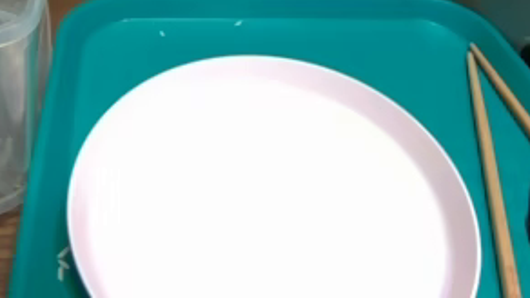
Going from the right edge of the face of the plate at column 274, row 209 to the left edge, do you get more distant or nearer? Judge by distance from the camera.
nearer

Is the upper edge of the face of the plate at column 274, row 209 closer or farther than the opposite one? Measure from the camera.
farther

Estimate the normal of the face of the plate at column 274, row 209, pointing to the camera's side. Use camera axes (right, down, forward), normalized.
x=0.13, y=-0.67, z=-0.73

